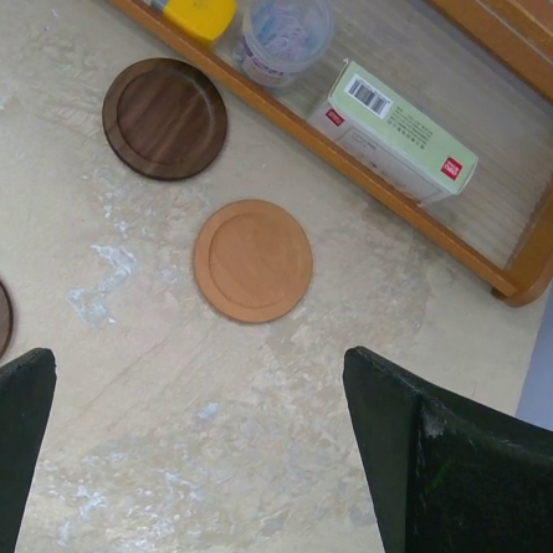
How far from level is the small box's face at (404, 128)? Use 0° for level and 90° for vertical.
5 deg
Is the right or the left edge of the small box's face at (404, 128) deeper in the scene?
right
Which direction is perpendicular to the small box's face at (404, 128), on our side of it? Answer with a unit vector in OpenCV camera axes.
x=0.26, y=-0.06, z=-0.96
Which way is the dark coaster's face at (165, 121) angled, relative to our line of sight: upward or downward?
up
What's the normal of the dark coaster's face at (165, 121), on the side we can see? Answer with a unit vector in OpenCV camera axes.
x=0.34, y=-0.11, z=-0.93
